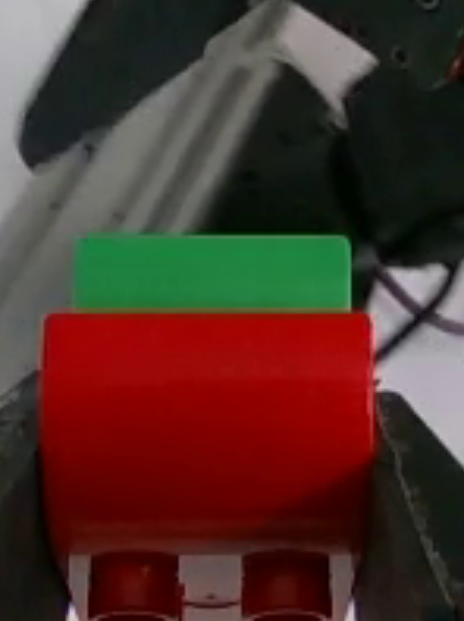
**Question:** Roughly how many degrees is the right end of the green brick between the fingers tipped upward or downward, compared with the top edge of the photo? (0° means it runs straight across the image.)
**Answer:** 0°

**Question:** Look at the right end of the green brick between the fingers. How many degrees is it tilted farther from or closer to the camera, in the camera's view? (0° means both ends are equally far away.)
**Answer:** 0°

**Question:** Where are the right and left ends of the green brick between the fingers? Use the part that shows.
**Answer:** (349, 273) and (73, 274)

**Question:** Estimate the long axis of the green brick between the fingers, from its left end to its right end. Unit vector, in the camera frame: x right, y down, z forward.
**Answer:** x=1.00, y=0.00, z=0.02

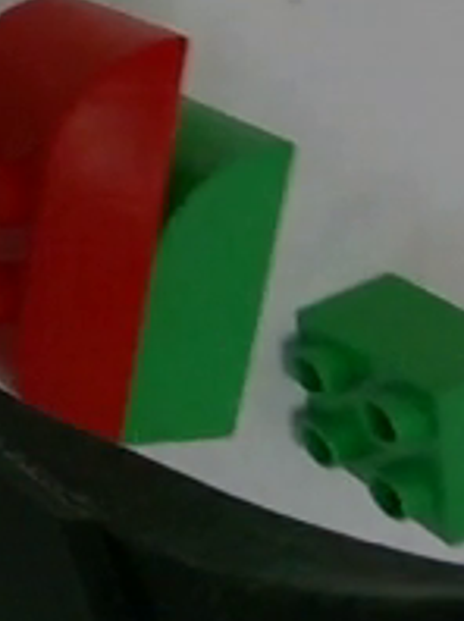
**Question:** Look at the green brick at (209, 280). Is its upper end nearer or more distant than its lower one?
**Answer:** nearer

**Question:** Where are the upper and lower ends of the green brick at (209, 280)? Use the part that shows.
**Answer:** (244, 107) and (174, 452)

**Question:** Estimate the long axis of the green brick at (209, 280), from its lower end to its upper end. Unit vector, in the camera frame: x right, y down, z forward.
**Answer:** x=0.19, y=-0.93, z=-0.31

